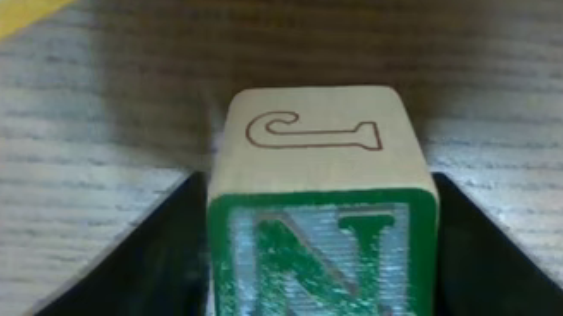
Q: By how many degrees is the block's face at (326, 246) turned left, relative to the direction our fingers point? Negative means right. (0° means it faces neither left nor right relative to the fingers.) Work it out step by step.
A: Normal (right, down, forward): x=-0.04, y=0.47, z=-0.88
Fingers: x=0.05, y=-0.66, z=0.75
Result: -1
